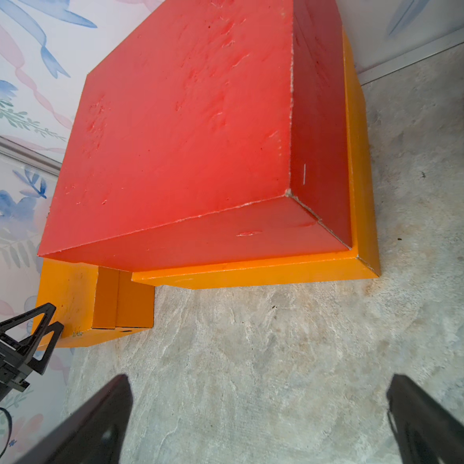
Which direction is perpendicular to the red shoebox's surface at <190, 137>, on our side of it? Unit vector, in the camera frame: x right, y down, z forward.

(-0.65, -0.29, -0.71)

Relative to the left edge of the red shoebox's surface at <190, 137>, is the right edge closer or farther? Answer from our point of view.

closer

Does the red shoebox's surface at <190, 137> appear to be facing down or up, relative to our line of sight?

up

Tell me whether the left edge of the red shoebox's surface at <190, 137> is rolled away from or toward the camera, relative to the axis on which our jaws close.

away

